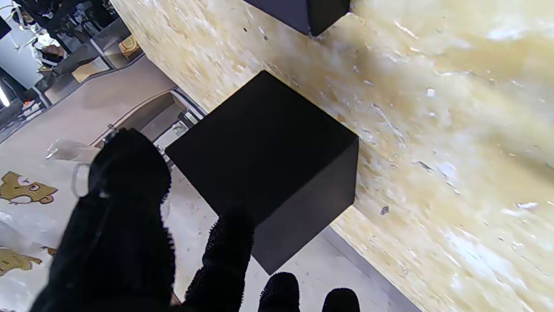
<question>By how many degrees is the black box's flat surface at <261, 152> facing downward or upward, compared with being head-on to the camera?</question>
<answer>Up by 34 degrees</answer>
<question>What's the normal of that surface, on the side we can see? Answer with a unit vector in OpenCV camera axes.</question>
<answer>x=-0.16, y=-0.54, z=-0.83</answer>
